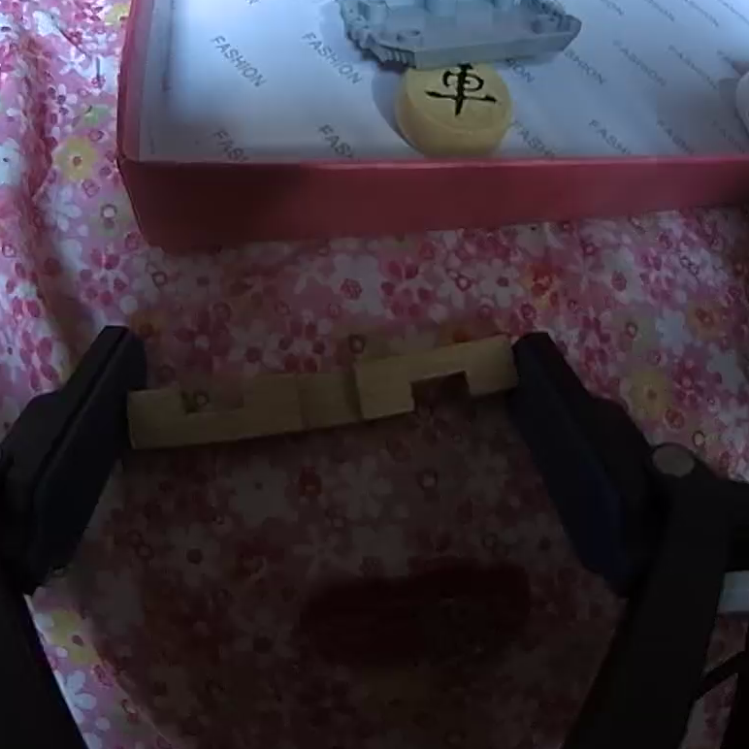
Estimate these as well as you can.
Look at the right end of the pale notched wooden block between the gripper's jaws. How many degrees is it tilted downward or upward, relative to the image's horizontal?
Up by 12 deg
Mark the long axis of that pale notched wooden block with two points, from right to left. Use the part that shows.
(515, 347) and (127, 432)
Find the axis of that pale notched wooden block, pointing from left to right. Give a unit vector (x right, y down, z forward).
[0.96, -0.23, 0.16]
